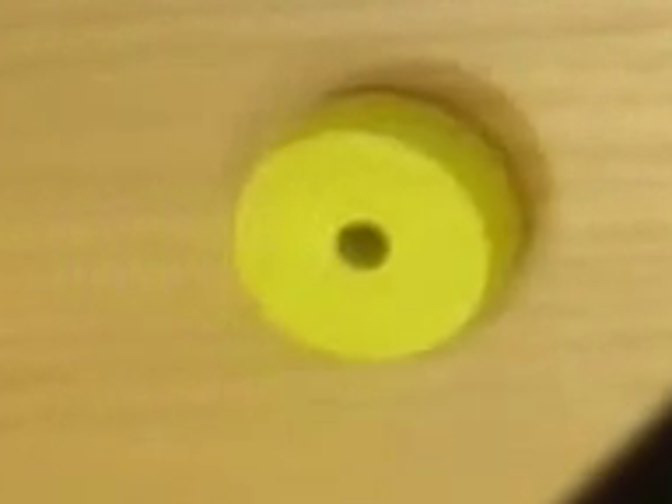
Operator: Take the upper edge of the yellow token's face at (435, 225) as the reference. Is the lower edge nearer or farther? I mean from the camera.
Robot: farther
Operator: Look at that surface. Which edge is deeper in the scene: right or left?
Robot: the left edge
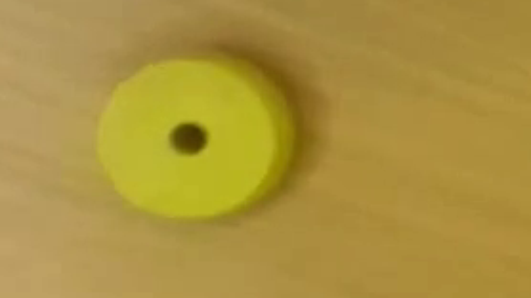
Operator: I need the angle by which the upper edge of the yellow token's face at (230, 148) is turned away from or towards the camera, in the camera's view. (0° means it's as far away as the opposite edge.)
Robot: 7 degrees towards the camera
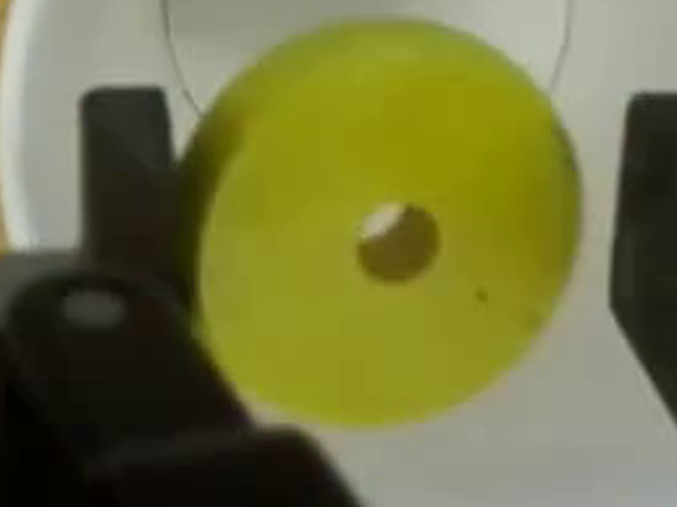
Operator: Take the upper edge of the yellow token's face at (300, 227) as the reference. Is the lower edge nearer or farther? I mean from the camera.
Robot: farther
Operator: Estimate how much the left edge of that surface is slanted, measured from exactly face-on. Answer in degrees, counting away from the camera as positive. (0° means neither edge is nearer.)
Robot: 0
